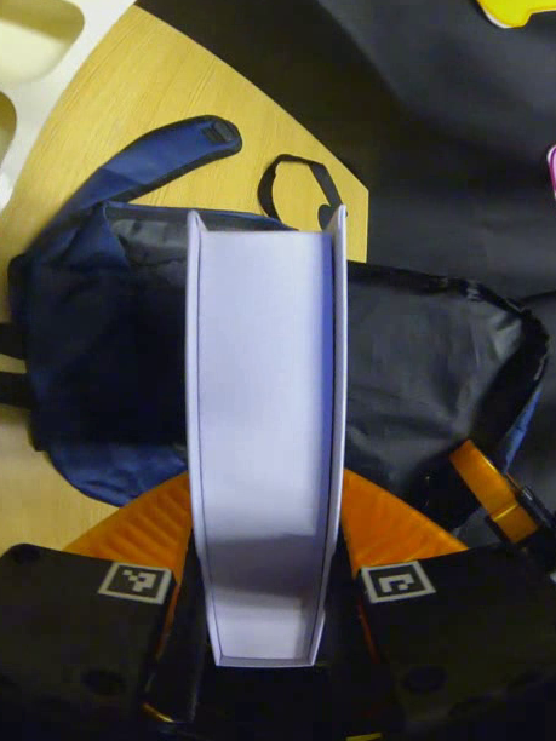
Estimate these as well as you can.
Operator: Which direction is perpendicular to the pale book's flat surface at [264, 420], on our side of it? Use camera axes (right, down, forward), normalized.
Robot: x=0.06, y=0.12, z=-0.99
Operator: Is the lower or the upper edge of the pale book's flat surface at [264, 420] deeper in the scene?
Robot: Lower.
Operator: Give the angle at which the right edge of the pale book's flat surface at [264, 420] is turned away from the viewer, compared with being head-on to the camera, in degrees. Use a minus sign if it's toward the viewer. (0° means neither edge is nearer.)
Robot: 2
